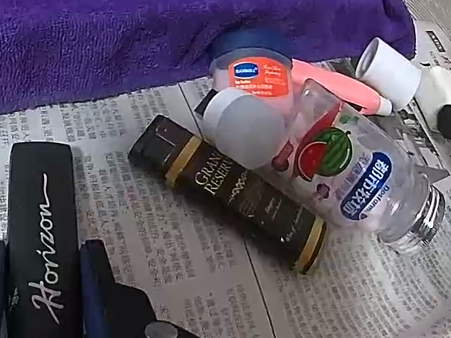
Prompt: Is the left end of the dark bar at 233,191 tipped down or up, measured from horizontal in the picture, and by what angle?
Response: 33° up

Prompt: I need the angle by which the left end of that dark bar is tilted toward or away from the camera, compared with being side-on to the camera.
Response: 6° toward

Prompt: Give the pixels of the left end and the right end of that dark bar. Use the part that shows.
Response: 141,132 and 322,251

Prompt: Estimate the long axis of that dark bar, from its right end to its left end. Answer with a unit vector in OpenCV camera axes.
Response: (-0.85, -0.53, -0.05)

